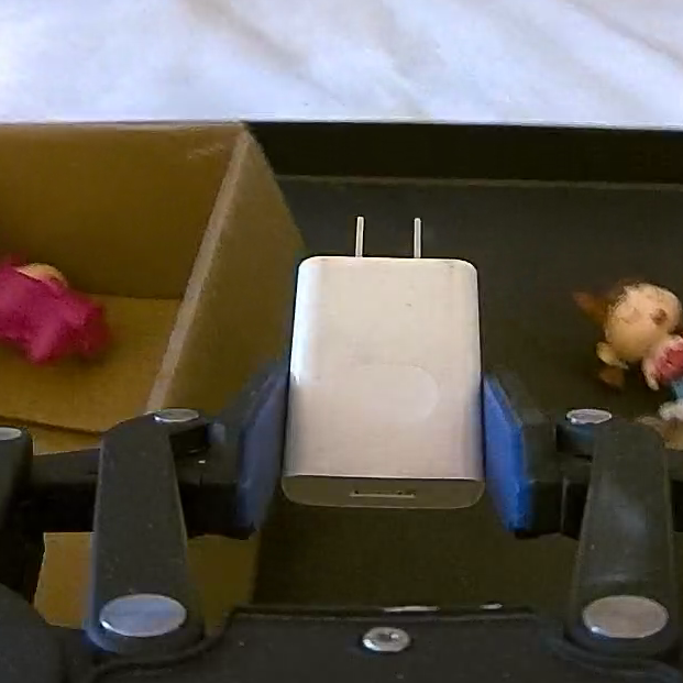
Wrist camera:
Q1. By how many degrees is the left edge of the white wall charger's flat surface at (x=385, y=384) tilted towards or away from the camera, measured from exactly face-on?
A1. 1° away from the camera.

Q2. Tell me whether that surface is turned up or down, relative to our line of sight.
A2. Up.

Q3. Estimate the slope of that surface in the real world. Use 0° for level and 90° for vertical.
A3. 15°.

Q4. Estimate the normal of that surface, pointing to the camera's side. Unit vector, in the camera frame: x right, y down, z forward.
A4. (-0.07, -0.39, -0.92)

